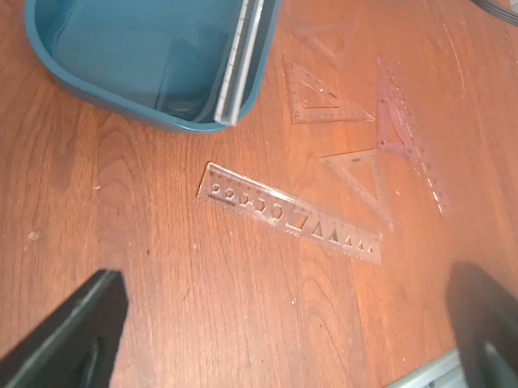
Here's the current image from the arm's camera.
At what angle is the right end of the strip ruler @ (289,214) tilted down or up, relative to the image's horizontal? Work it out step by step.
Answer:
Ends: right (383,253); left (201,177)
Result: 23 degrees down.
